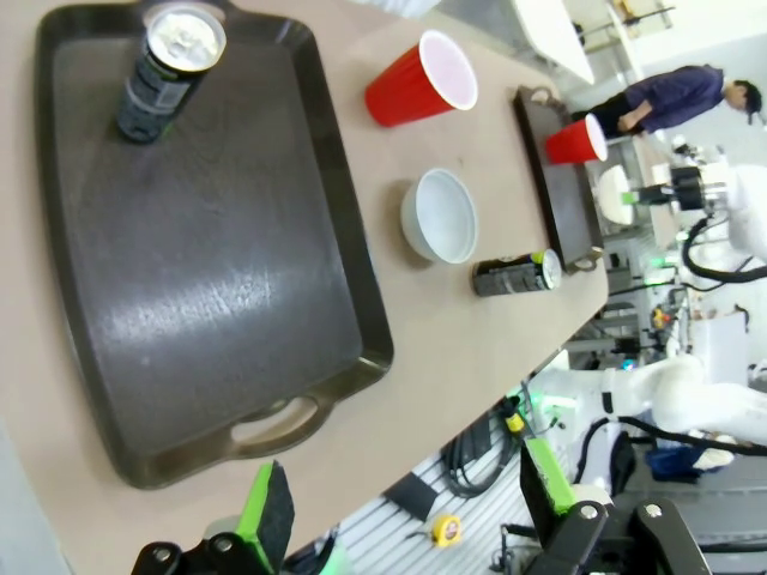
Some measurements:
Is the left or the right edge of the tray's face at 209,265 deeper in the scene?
Right.
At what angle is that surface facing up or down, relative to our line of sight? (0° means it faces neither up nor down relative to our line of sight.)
10° up.
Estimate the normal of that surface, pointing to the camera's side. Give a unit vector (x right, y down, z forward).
(0.70, -0.11, -0.71)
